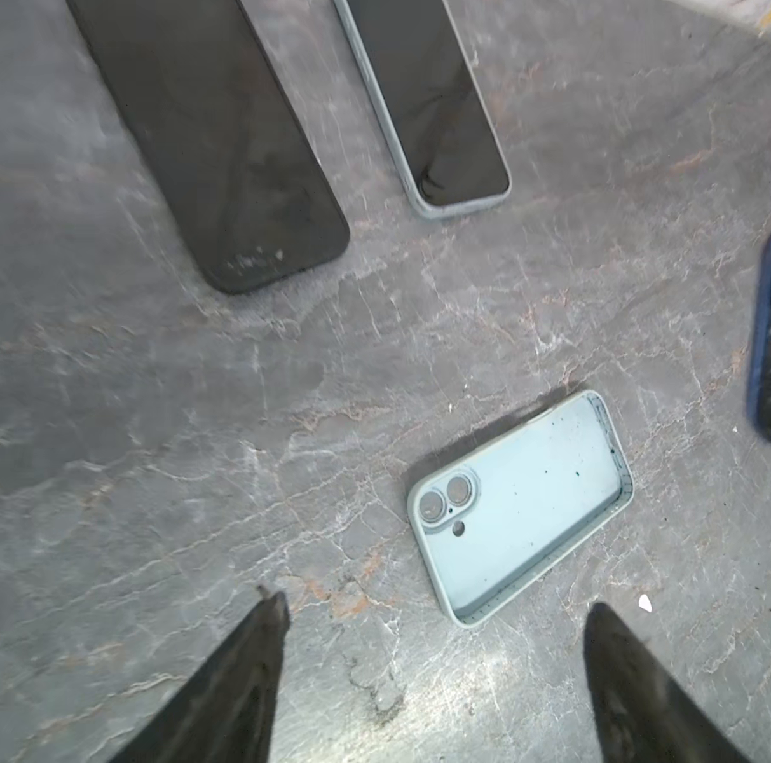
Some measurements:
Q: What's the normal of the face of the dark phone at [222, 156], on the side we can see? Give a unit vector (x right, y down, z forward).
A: x=0.32, y=-0.15, z=-0.94
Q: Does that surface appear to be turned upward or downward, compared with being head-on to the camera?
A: Up
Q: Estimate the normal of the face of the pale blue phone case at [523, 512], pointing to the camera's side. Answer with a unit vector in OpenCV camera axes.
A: x=0.31, y=-0.16, z=-0.94
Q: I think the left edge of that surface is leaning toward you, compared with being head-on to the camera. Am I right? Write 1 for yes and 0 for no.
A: 1
